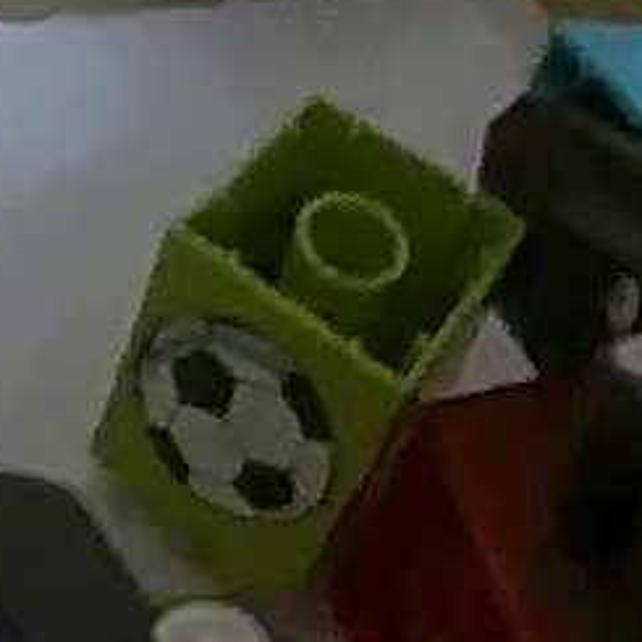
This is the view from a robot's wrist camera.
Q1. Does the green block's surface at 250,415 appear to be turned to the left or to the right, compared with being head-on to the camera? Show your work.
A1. Normal (right, down, forward): x=-0.50, y=0.47, z=-0.72
Result: left

